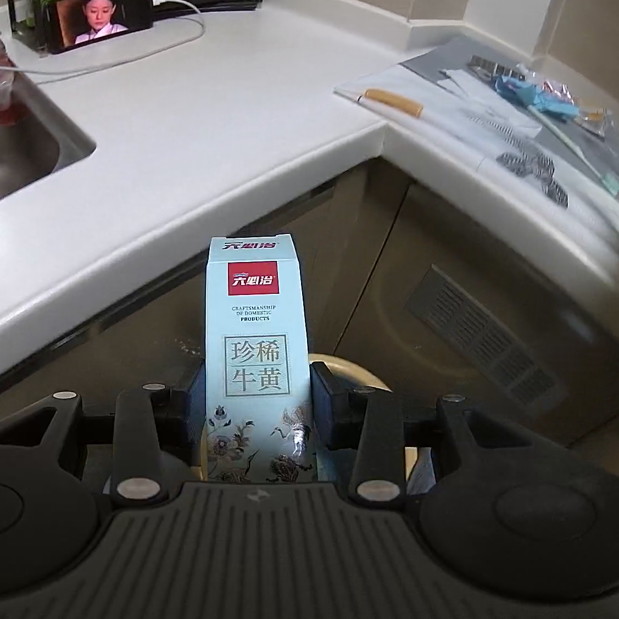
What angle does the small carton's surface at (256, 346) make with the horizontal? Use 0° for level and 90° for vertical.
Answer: 12°
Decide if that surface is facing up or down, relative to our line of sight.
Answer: up
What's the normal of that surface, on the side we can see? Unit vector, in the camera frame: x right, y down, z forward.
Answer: x=0.11, y=-0.40, z=-0.91
